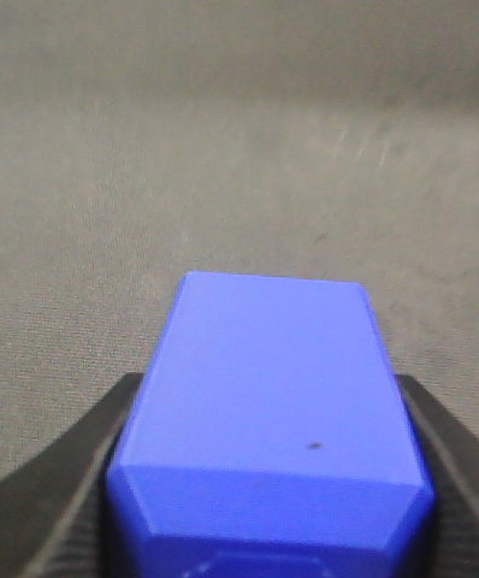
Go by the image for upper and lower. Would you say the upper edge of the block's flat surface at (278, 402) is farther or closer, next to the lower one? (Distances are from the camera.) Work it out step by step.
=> Normal (right, down, forward): (0.05, -0.89, -0.45)
Result: farther
